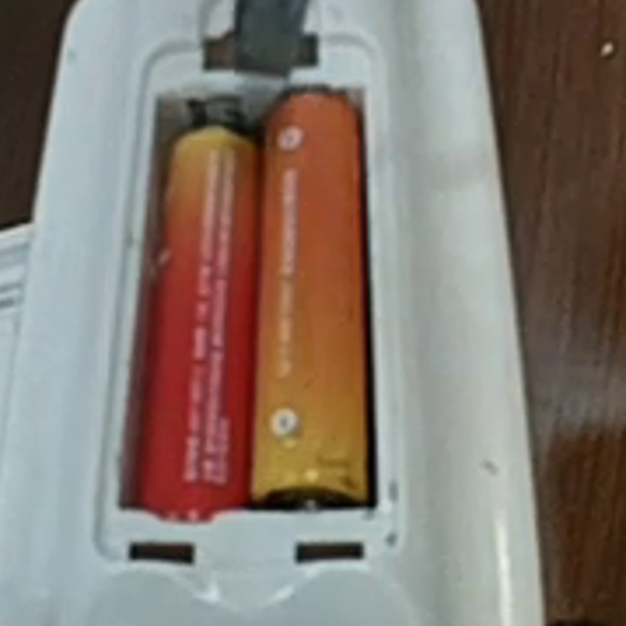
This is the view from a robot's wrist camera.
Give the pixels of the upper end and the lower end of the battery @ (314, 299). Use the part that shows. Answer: (318, 92) and (309, 506)
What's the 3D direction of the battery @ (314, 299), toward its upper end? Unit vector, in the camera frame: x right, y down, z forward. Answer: (0.02, -0.87, 0.48)
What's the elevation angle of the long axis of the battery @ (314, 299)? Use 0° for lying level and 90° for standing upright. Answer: 9 deg
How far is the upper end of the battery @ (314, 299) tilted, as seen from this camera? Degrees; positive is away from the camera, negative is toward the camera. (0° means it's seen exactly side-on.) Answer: 31
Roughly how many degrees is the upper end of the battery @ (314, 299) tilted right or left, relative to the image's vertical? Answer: 1 deg right
